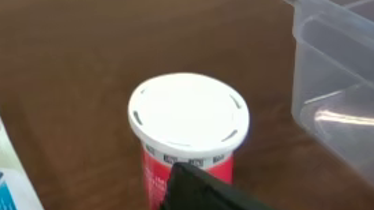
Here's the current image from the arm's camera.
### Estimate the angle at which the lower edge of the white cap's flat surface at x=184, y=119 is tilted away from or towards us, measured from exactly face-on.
37 degrees towards

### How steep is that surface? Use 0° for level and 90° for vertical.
8 degrees

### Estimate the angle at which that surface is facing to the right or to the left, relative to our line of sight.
2 degrees right

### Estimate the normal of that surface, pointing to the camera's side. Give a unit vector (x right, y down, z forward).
[0.03, -0.63, -0.78]

